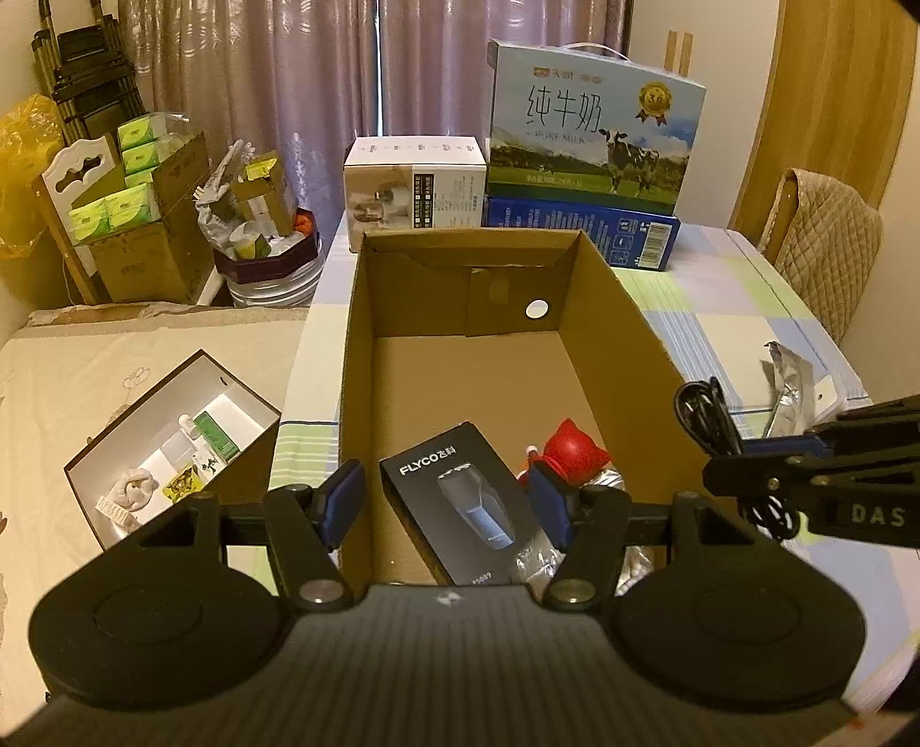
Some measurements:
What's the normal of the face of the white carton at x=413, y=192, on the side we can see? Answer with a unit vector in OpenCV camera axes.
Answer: [0.08, 0.72, -0.69]
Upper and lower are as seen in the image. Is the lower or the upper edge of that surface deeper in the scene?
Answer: the lower edge
